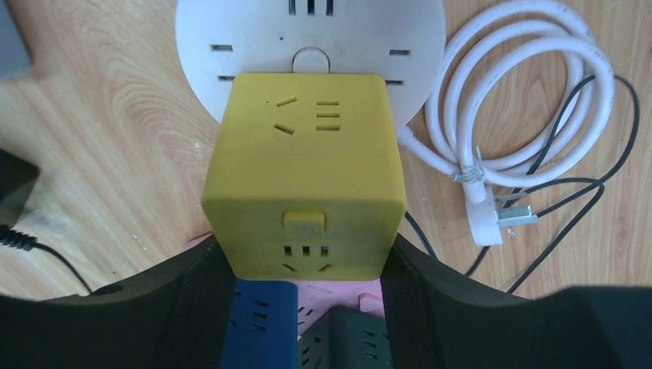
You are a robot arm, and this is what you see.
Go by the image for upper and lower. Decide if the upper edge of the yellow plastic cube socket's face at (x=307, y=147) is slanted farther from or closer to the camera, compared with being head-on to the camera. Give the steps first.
Normal (right, down, forward): x=0.02, y=-0.59, z=-0.81
Result: farther

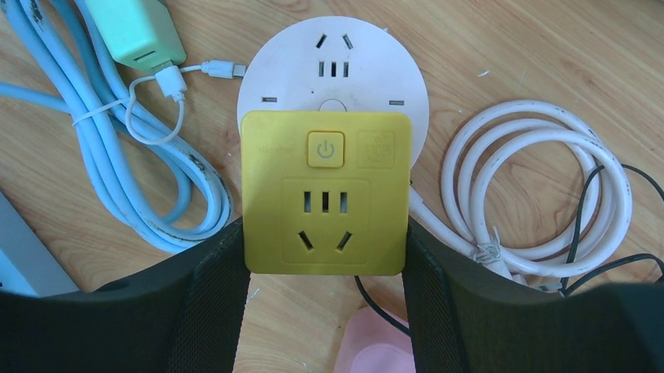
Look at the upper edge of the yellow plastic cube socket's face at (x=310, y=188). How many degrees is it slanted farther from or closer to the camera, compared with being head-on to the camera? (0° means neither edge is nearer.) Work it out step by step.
Normal (right, down, forward): x=-0.04, y=0.13, z=-0.99
Result: 8 degrees closer

